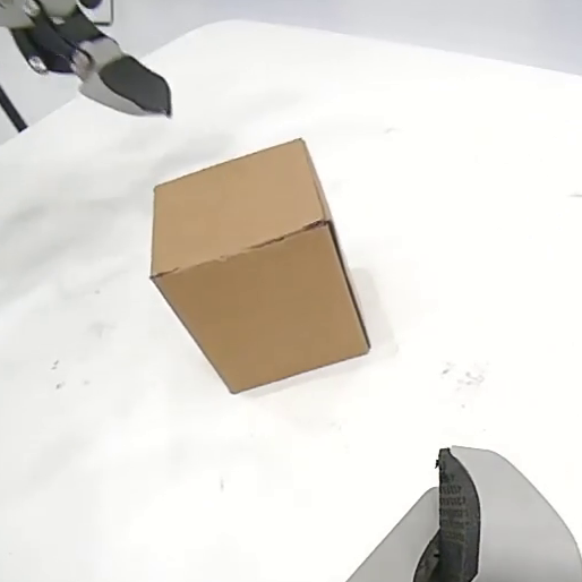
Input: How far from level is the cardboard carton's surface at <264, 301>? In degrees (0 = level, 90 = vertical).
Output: 90°
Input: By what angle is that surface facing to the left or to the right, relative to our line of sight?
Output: to the right by 3°
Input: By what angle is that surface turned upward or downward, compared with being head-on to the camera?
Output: downward by 38°
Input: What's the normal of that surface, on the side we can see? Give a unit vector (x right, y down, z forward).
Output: x=0.07, y=0.60, z=-0.80
